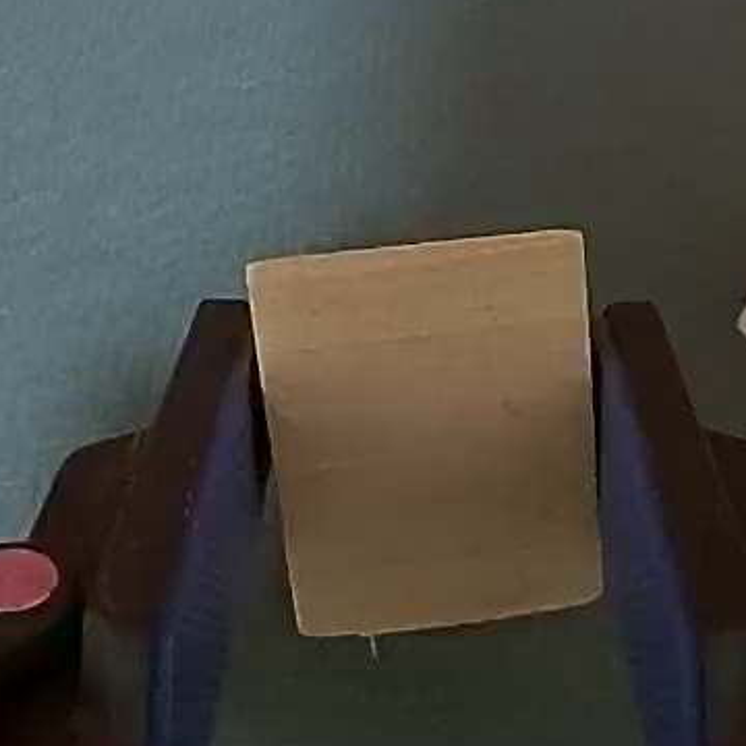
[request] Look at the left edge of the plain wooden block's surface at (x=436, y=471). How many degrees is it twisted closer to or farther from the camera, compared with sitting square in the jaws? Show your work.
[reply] Normal (right, down, forward): [-0.05, 0.48, -0.88]
Line between the fingertips: [1.00, 0.01, -0.04]
Result: 1° farther from the camera
